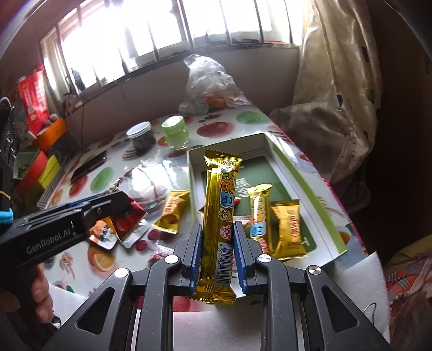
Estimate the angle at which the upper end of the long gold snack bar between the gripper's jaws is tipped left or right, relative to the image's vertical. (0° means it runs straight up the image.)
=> Right by 4°.
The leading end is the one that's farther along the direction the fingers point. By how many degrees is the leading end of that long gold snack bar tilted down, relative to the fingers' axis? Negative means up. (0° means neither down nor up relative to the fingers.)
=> -47
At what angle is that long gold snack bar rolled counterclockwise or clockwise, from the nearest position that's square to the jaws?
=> Clockwise by 6°.
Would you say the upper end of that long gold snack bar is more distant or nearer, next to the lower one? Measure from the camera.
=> More distant.
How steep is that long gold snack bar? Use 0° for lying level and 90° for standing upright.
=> 15°.
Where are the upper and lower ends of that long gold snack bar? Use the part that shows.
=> (224, 150) and (212, 304)
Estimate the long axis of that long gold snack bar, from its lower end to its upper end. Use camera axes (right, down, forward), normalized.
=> (0.08, -0.85, 0.52)
